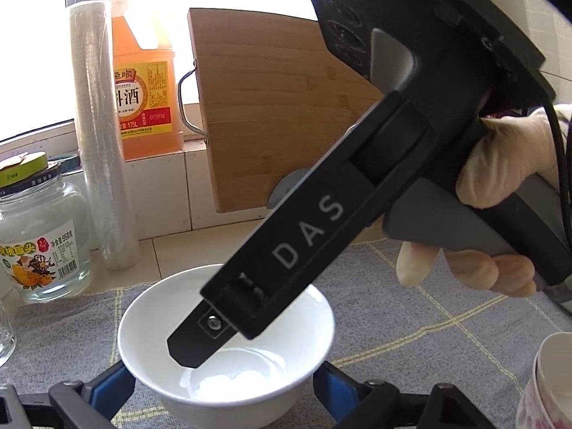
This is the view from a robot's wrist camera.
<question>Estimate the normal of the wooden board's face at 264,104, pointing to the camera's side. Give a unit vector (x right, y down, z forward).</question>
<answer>x=0.48, y=0.03, z=-0.88</answer>
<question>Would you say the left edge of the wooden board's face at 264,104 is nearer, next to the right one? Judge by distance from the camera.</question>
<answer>Yes.</answer>
